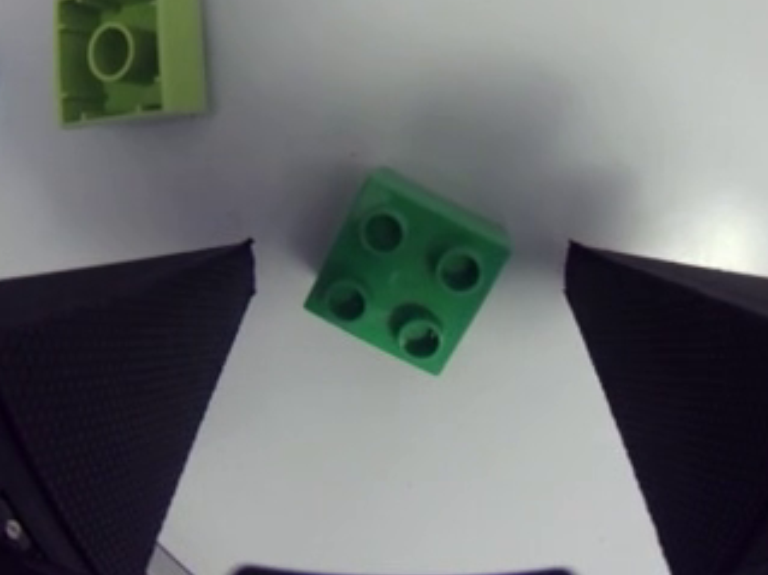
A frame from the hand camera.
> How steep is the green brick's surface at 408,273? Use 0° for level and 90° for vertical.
5 deg
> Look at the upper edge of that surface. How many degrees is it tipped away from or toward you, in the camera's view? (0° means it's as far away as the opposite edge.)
12 deg toward
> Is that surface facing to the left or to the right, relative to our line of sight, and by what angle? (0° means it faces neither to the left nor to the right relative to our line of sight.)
6 deg left
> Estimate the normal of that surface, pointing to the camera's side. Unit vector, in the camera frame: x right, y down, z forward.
(-0.14, 0.24, -0.96)
